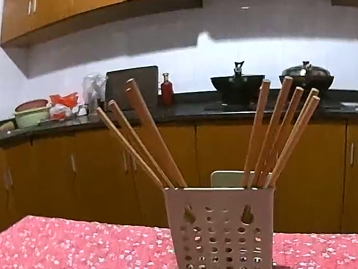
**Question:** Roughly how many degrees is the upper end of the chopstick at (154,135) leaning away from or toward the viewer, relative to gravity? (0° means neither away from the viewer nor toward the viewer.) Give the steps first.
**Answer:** Ends: upper (129,80); lower (182,189)
Axis, lower to upper (right, down, forward): [-0.39, -0.83, -0.40]
Up: [-0.06, -0.99, -0.13]
Result: Toward the viewer by 16 deg.

